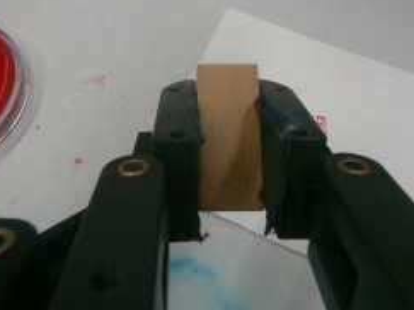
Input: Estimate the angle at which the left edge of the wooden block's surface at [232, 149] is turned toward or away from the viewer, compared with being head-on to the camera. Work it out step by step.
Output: Normal (right, down, forward): x=0.02, y=0.03, z=-1.00
Result: 5° toward the viewer
